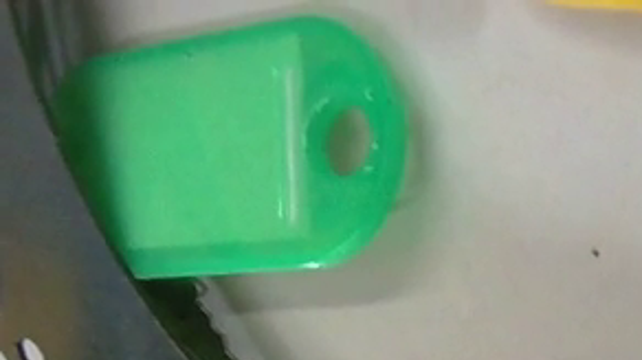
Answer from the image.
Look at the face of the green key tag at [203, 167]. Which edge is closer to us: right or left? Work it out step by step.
Normal (right, down, forward): [-0.68, 0.09, -0.73]
Result: the right edge
